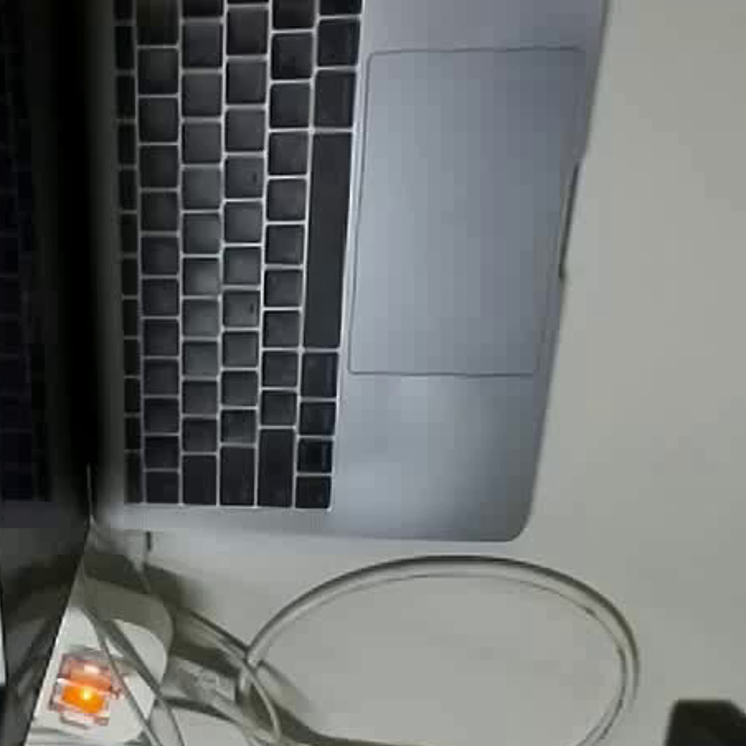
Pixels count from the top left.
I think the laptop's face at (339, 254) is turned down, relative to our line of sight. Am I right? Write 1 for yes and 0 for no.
1
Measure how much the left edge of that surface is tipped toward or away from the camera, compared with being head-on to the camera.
toward the camera by 3 deg
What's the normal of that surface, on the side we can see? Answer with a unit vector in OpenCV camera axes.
[0.08, 0.31, -0.95]
